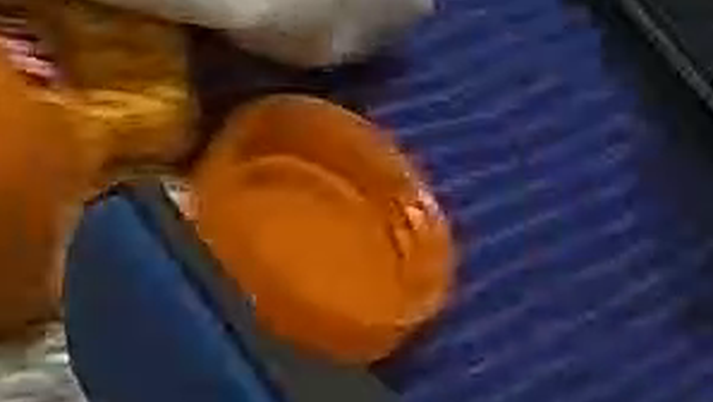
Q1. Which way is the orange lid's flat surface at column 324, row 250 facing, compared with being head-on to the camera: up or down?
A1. Up

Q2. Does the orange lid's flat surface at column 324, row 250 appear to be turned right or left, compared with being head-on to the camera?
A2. Right

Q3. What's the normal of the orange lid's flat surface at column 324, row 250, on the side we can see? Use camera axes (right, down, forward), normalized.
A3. x=0.49, y=-0.61, z=-0.63

